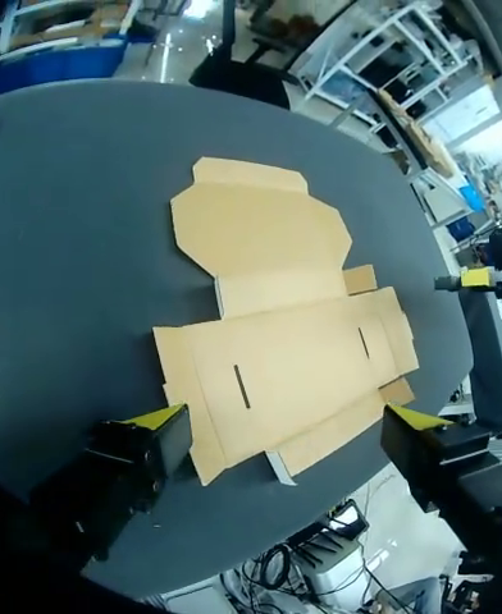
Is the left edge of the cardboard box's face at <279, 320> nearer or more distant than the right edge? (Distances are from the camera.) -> Nearer
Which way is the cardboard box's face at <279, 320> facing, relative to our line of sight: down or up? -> Up
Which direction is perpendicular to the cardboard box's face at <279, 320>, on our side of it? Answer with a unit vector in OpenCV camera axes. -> x=0.43, y=-0.31, z=-0.85
